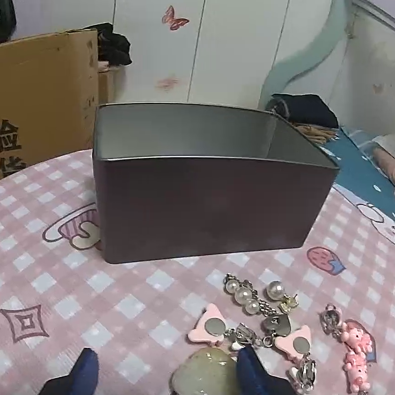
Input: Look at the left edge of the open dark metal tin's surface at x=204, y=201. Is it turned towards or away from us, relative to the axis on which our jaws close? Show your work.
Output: Normal (right, down, forward): x=0.26, y=0.58, z=-0.77
Line between the fingertips: x=0.99, y=0.02, z=0.11
Result: Towards us
